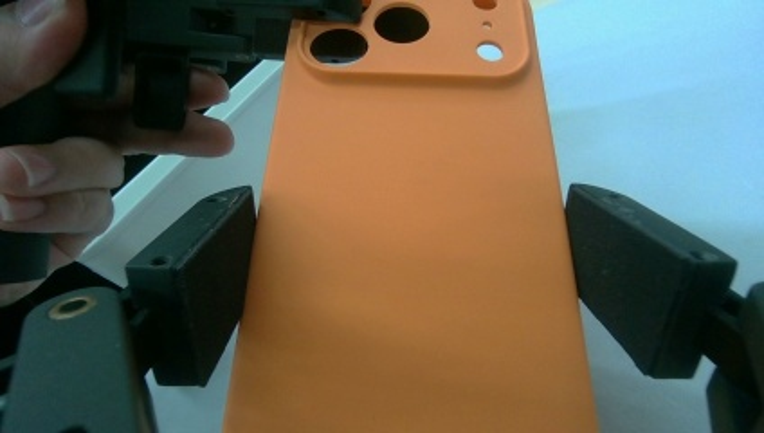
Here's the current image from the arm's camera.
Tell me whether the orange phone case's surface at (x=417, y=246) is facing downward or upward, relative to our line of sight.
Up
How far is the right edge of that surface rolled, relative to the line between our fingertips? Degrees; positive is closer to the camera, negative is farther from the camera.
1
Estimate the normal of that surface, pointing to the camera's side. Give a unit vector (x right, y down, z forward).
x=-0.02, y=-0.35, z=-0.94
